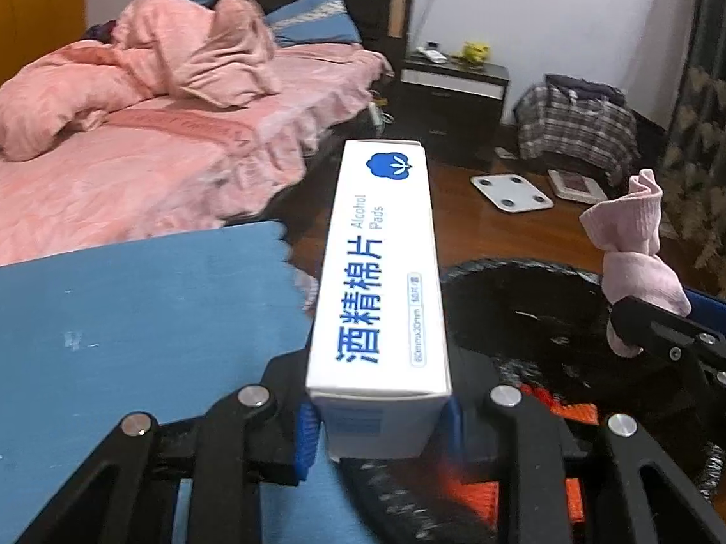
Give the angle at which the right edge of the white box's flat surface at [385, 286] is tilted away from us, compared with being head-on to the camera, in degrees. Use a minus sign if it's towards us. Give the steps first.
Normal (right, down, forward): (0.00, -0.66, -0.75)
Result: 3
